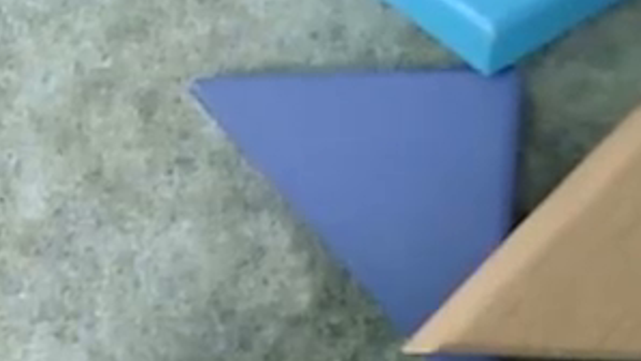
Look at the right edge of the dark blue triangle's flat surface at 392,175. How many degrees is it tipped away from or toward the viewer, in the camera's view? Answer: 4 deg toward the viewer.
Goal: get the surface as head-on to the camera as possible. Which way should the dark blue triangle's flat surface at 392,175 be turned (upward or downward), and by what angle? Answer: Turn it 11 deg downward.
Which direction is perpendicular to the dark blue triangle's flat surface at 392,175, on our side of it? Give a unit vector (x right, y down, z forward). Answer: [-0.13, -0.19, -0.97]
